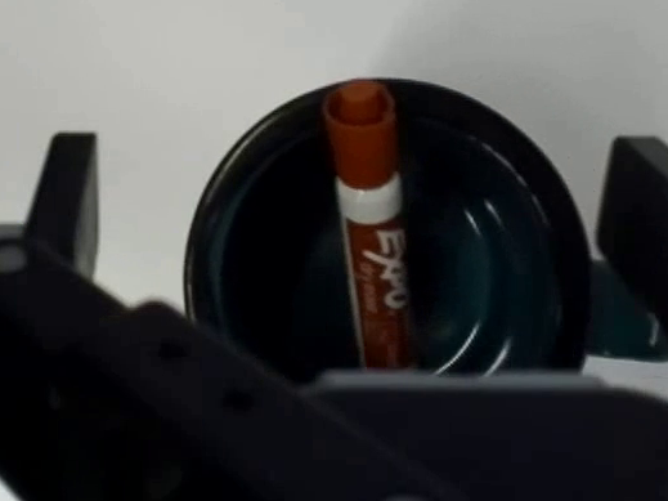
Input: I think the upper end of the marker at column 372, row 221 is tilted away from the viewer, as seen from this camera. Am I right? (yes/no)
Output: no
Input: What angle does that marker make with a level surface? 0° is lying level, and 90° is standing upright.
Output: 45°
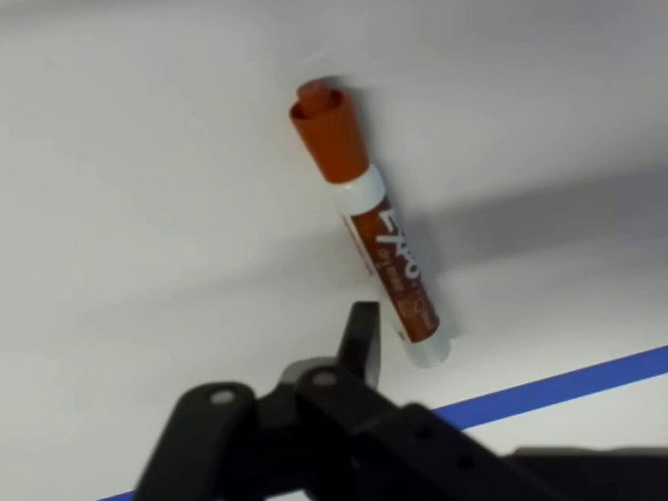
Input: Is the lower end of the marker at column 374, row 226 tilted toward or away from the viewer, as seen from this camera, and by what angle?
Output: away by 37°
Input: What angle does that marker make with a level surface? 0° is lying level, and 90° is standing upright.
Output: 0°
